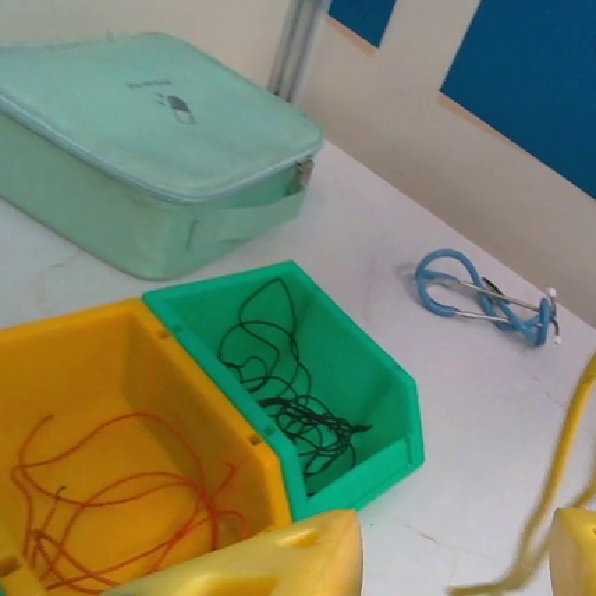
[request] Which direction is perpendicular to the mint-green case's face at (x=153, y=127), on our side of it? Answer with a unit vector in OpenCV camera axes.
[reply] (0.29, -0.71, -0.64)
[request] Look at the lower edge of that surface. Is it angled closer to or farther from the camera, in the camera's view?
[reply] closer
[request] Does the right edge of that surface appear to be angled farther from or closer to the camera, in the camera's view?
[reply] farther
